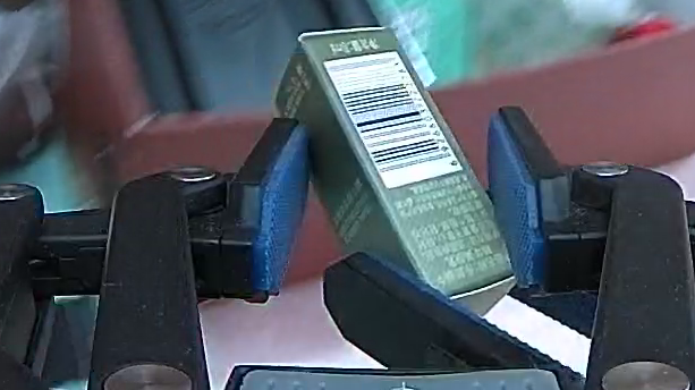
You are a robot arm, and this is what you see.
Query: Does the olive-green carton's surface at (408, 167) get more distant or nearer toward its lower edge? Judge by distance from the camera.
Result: Nearer.
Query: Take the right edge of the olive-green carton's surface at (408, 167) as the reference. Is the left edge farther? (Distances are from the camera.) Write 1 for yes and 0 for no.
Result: 0
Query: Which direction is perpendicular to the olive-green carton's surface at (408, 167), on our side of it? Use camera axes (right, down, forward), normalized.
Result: x=0.17, y=-0.52, z=-0.84
